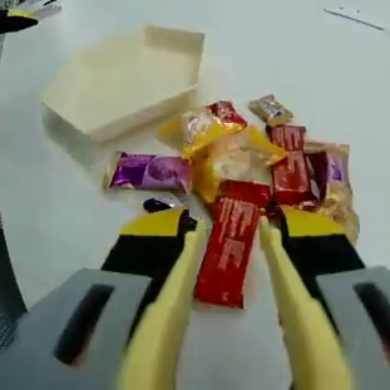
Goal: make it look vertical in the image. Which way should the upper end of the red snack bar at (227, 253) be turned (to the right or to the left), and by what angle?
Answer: Turn it to the left by 15 degrees
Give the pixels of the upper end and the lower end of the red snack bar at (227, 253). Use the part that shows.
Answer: (241, 200) and (213, 304)
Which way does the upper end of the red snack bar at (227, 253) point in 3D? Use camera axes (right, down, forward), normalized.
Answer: (0.30, -0.91, 0.29)
